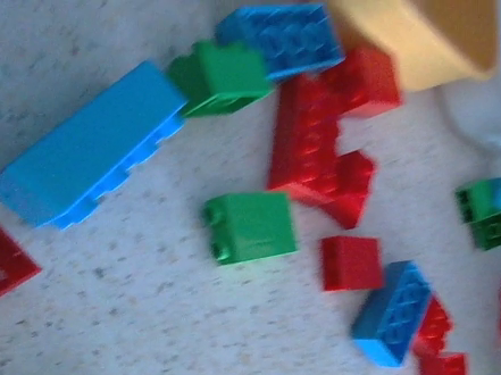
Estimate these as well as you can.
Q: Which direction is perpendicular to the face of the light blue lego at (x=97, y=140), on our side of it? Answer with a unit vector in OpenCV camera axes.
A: x=0.56, y=-0.24, z=-0.80
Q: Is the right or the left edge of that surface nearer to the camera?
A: left
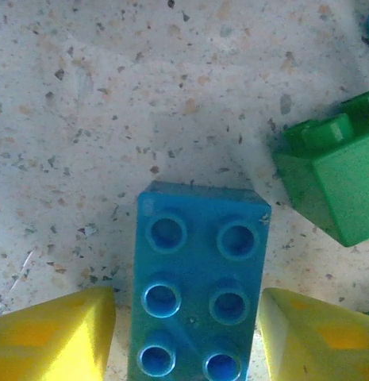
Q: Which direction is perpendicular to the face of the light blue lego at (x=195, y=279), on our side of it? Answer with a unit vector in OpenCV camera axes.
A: x=-0.04, y=0.18, z=-0.98
